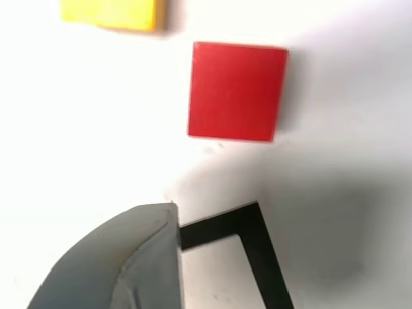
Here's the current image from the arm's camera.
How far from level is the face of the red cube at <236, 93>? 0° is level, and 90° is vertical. 0°
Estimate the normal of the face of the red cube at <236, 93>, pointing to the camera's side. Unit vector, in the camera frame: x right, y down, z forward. (-0.01, 0.27, -0.96)
